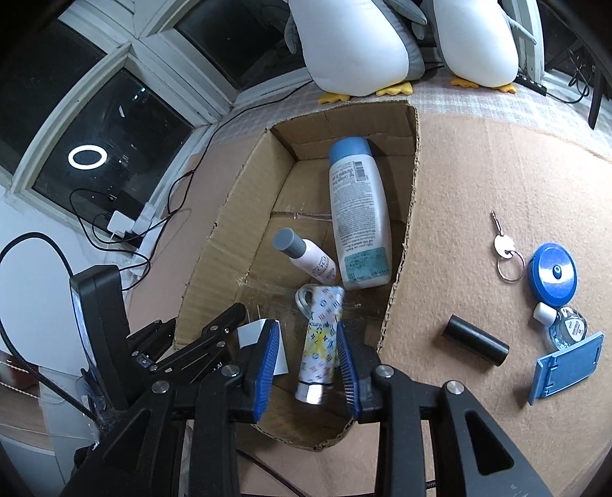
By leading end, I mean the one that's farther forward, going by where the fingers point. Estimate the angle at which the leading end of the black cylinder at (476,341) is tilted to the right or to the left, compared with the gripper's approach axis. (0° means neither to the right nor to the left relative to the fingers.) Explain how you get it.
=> Ends: left (446,324); right (505,357)
Axis, right to left (right, down, forward): (-0.73, -0.37, 0.57)
Fingers: (0.00, -0.18, 0.98)
Result: 49 deg left.
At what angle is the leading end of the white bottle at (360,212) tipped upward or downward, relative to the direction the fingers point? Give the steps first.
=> Ends: upper (349,137); lower (367,288)
Axis, lower to upper (right, down, forward): (0.00, -0.94, 0.35)
Fingers: (0.00, -0.18, 0.98)
Result: 59 deg up.
